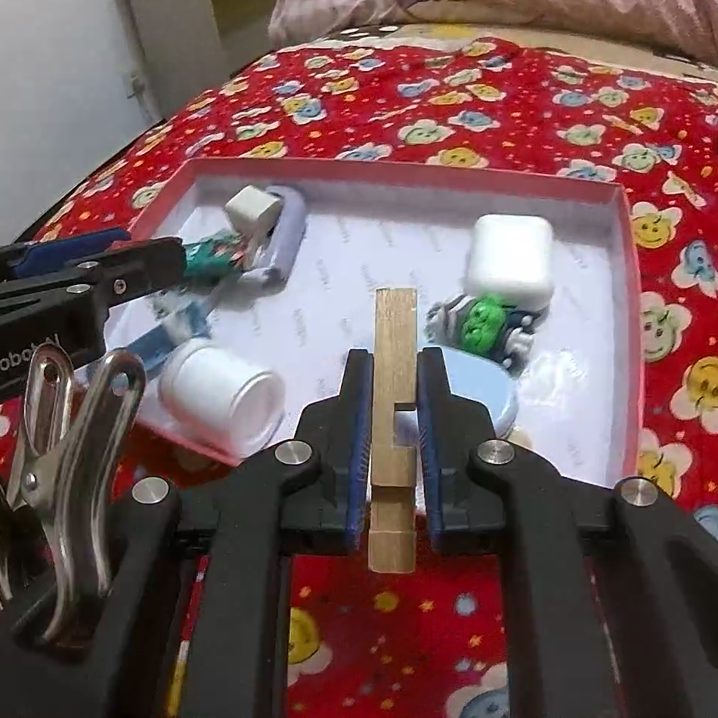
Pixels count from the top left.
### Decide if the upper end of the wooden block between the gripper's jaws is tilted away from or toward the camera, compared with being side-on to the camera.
away from the camera

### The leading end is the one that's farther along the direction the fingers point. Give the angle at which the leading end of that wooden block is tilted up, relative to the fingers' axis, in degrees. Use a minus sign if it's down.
44

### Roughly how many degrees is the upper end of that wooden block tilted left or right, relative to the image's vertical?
0 degrees

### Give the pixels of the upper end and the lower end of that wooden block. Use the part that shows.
(x=392, y=289) and (x=391, y=573)

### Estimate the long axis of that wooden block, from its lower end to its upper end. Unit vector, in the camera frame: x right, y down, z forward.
(0.03, -0.96, 0.29)

